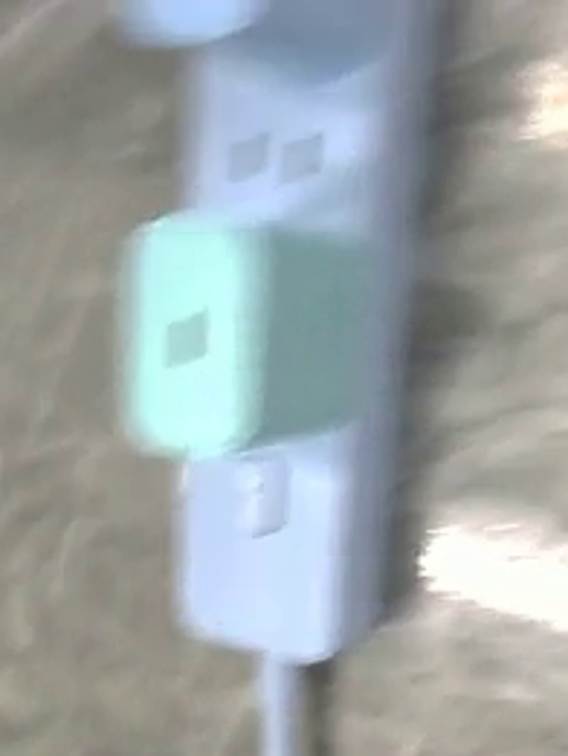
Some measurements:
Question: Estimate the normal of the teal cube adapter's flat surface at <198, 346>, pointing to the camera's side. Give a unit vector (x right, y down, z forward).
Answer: x=-0.52, y=0.02, z=-0.85

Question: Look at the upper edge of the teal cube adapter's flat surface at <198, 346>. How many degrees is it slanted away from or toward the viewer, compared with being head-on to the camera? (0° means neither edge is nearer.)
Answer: 0°.

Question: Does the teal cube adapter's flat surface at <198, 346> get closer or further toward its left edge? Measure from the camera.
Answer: Further.

